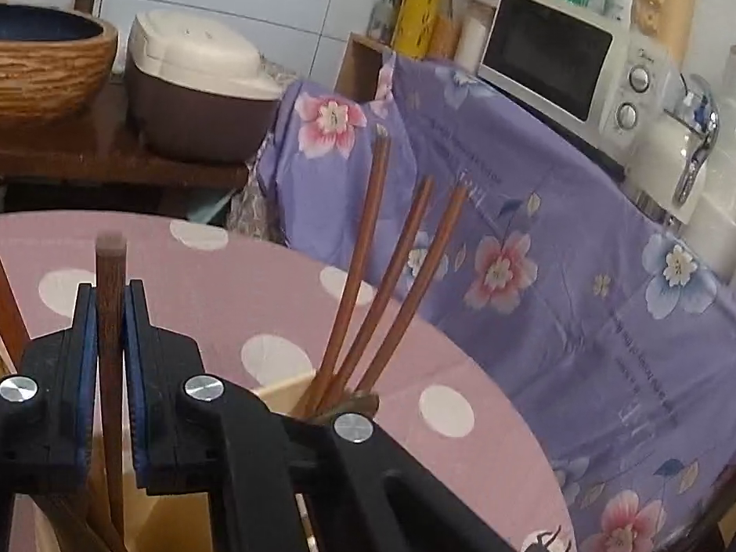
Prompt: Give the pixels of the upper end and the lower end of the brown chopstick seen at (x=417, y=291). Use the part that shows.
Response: (x=463, y=184) and (x=360, y=392)

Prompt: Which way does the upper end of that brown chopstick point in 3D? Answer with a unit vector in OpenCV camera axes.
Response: (0.45, -0.89, -0.02)

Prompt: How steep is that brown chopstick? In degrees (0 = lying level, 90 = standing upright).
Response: 62°.

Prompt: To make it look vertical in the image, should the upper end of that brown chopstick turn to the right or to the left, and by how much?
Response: Turn it 26° left.

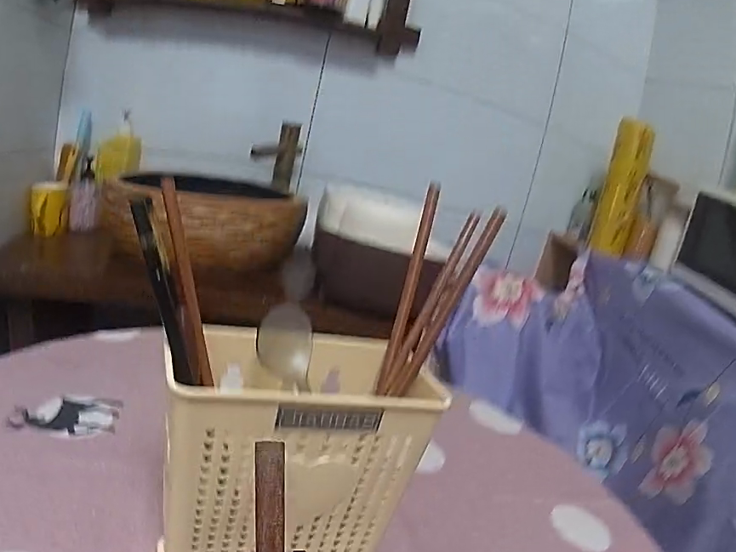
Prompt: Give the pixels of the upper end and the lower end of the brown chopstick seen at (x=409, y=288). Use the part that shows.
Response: (x=435, y=183) and (x=380, y=393)

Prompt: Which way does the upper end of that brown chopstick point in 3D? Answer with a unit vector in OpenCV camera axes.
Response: (0.26, -0.93, 0.25)

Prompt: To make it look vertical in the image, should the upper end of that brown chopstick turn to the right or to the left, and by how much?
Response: Turn it 15° left.

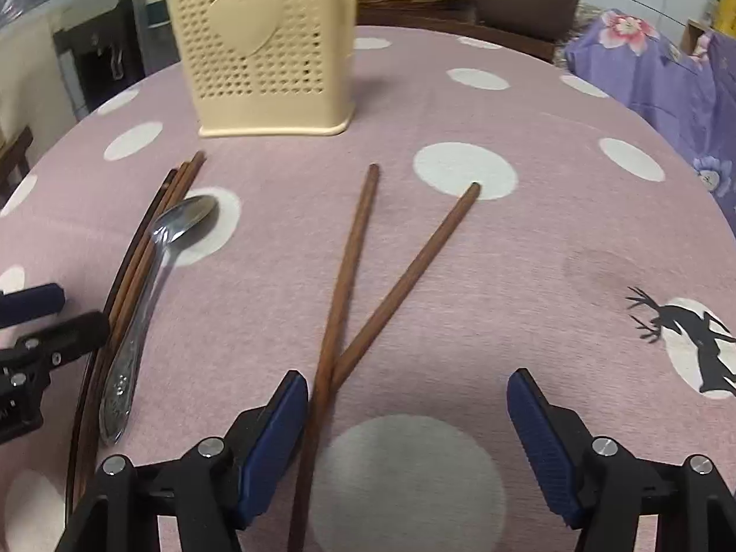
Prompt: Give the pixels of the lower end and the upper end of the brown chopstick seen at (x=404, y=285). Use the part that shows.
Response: (x=329, y=386) and (x=479, y=184)

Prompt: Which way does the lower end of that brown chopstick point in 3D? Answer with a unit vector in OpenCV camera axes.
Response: (-0.55, 0.66, -0.52)

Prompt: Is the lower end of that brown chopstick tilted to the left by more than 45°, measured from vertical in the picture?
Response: No.

